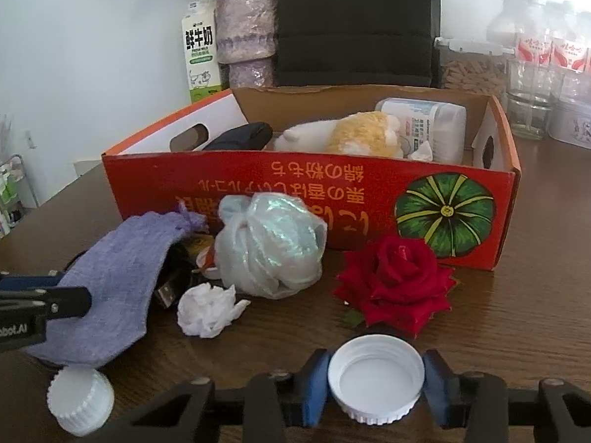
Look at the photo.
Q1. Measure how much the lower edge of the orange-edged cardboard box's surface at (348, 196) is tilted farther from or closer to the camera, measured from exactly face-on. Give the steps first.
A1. Normal (right, down, forward): (-0.38, 0.55, -0.75)
Result: Farther from the camera by 31°.

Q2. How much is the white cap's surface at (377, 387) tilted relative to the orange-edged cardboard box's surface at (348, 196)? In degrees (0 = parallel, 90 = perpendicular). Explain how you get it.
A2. Normal (right, down, forward): (-0.18, -0.84, -0.50)
Other normal: (-0.38, 0.55, -0.75)
Result: 89°.

